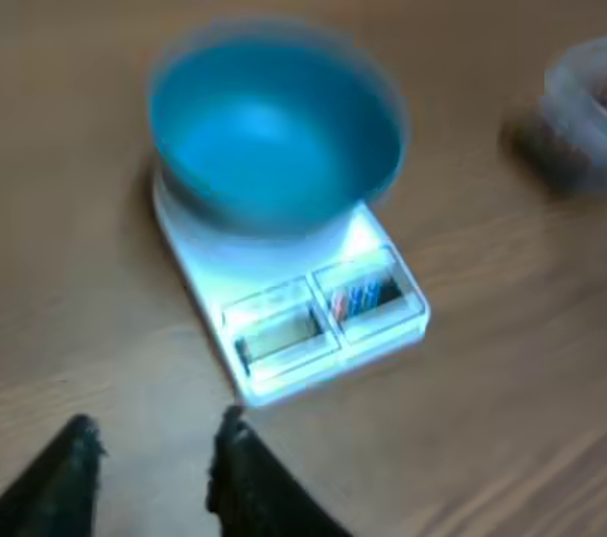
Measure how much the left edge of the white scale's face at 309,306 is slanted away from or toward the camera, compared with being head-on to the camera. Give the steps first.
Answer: Normal (right, down, forward): x=0.36, y=-0.38, z=-0.85
Result: Toward the camera by 23 degrees
